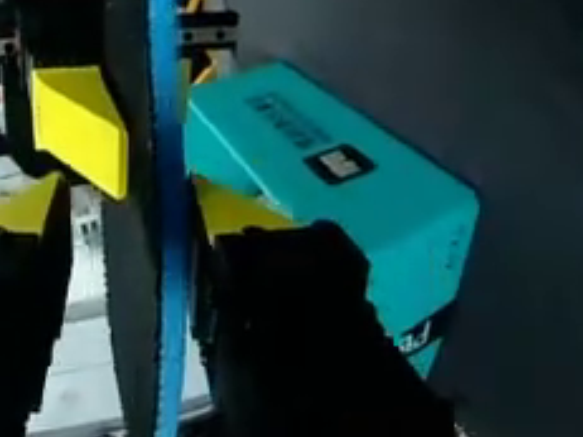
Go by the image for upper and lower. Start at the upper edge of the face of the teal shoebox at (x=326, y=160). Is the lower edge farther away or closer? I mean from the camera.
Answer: closer
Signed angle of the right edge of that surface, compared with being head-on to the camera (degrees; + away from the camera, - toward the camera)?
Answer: 0
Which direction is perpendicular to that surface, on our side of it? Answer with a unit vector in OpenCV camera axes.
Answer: (-0.01, -0.78, -0.63)
